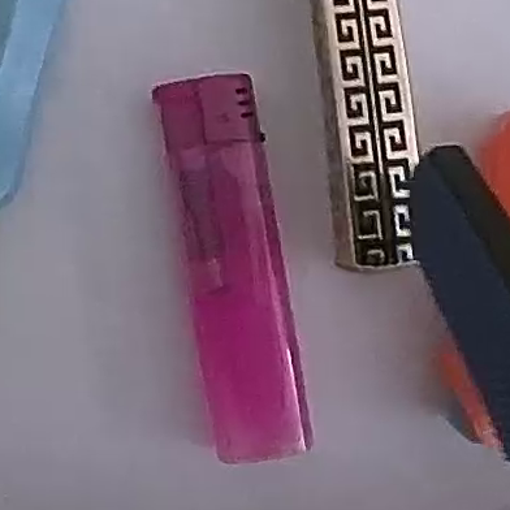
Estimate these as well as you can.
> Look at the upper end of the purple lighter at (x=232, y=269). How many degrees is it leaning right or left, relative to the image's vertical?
left by 8 degrees
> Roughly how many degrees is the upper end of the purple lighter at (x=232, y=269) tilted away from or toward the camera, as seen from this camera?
toward the camera by 5 degrees
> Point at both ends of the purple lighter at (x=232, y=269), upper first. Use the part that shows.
(x=203, y=76) and (x=259, y=461)
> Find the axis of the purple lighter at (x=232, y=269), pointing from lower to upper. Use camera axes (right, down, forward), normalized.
(-0.15, -0.99, -0.07)
